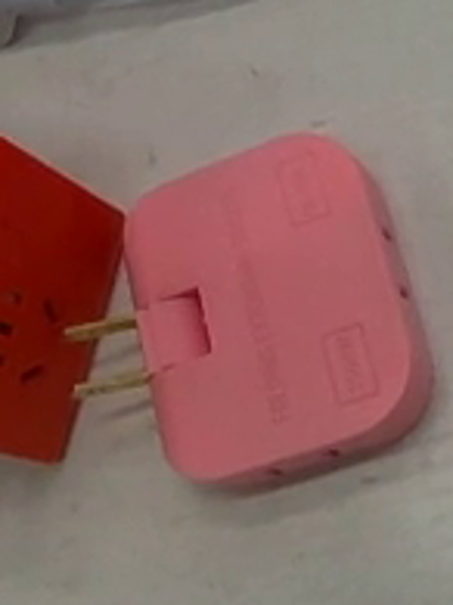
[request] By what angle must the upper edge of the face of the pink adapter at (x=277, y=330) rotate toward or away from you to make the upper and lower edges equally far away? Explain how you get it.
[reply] Normal (right, down, forward): x=-0.41, y=-0.22, z=-0.89
Result: turn it 12 degrees toward me
